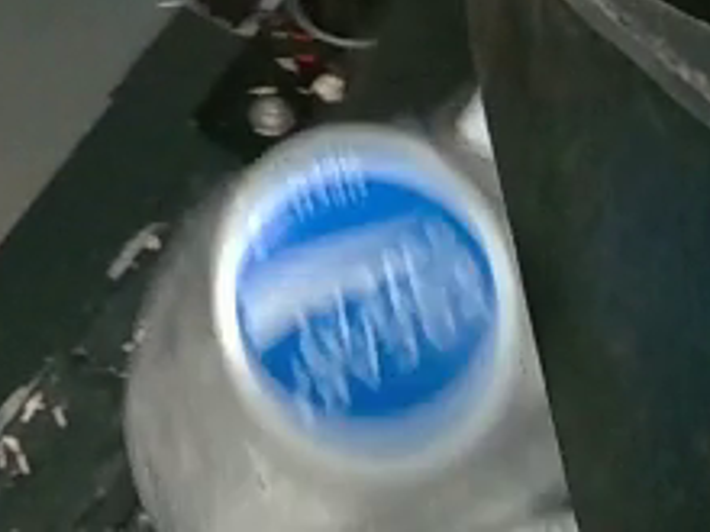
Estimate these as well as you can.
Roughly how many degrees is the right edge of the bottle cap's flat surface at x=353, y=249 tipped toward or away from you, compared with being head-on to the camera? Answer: Away by 7°.
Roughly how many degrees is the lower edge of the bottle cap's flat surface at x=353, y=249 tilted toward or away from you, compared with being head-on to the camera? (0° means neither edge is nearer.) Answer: Toward by 11°.
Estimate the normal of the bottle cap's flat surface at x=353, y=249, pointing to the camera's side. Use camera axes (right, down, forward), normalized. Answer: x=0.12, y=-0.18, z=-0.98
